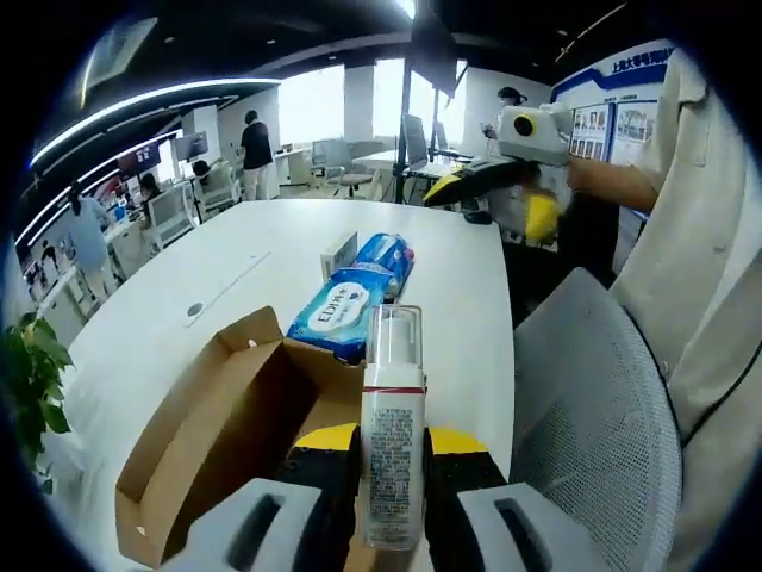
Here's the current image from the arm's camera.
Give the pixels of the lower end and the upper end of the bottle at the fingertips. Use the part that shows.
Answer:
<392, 550> and <393, 305>
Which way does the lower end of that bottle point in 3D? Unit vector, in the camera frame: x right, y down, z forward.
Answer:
(-0.03, 0.88, -0.48)
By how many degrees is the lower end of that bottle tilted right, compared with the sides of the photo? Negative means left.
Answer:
0
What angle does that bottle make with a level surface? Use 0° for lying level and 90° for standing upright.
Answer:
26°.
